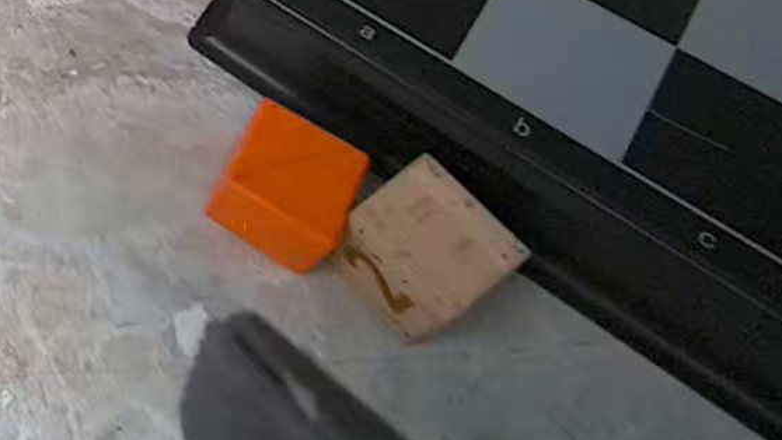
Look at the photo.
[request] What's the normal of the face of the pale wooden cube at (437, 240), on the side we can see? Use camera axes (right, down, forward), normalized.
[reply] (0.27, -0.31, -0.91)
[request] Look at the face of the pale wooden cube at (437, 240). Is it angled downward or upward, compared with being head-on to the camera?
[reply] Up.
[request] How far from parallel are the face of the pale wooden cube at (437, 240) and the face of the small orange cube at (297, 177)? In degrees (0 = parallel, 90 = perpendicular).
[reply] 2°.
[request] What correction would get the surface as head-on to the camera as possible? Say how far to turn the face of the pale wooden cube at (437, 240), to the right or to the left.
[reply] Turn it 18° left.
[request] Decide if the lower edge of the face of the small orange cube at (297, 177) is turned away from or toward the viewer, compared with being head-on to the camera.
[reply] Toward.
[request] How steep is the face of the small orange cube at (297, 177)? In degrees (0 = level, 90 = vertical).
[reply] 3°.
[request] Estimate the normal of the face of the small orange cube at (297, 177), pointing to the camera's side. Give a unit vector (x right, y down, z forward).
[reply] (0.30, -0.34, -0.89)
